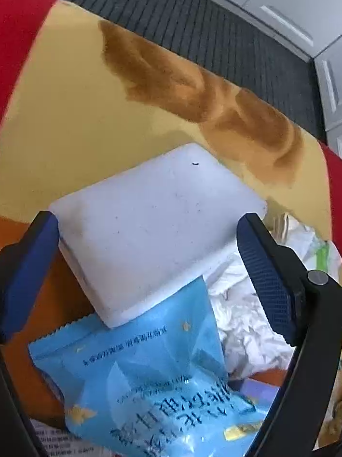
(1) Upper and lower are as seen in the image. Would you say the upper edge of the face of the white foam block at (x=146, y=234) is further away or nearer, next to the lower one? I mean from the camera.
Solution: further away
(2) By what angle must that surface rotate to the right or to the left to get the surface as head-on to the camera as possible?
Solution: turn it to the left by 10 deg
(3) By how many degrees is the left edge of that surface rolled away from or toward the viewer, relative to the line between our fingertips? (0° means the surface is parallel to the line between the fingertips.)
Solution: toward the viewer by 8 deg
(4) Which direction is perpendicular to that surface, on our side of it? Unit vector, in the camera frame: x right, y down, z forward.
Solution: x=0.22, y=-0.44, z=-0.87
